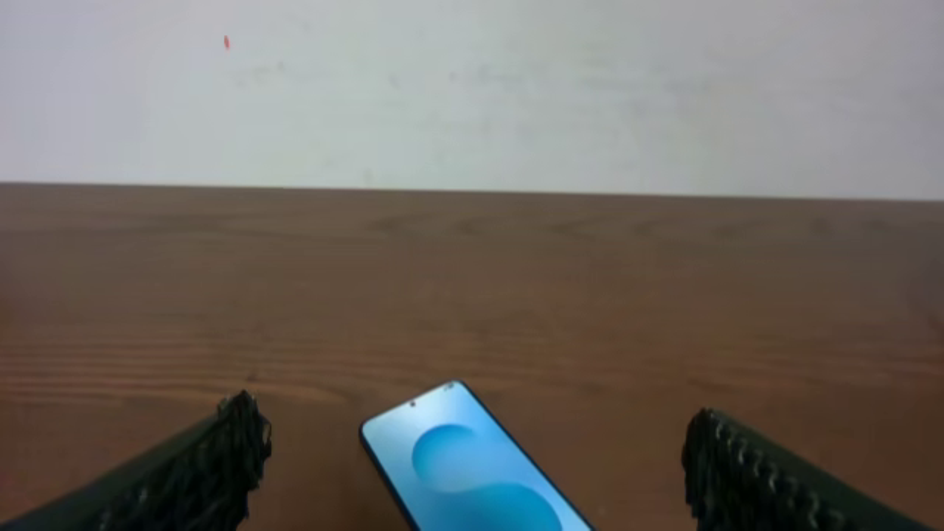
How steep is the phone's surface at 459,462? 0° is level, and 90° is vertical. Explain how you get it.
Normal (right, down, forward): x=0.05, y=-0.84, z=-0.53
Up: x=0.05, y=-0.85, z=-0.53
Result: 0°.
